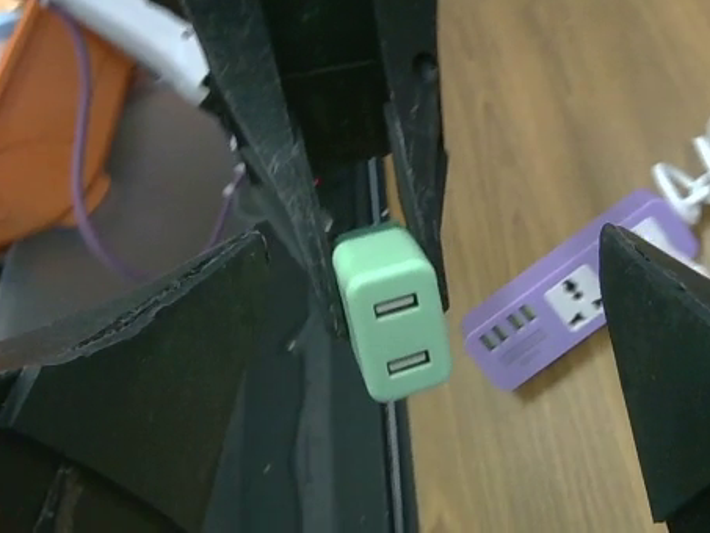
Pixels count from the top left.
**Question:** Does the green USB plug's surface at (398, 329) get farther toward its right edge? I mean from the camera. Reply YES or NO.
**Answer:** YES

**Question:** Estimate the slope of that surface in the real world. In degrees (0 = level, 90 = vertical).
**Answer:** 56 deg

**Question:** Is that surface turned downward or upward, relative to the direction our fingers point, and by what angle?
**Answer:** 42 deg up

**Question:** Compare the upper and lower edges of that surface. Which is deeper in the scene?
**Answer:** lower

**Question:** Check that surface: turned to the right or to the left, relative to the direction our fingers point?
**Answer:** right

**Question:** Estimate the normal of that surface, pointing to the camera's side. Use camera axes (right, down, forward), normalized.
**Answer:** [0.13, 0.29, -0.95]

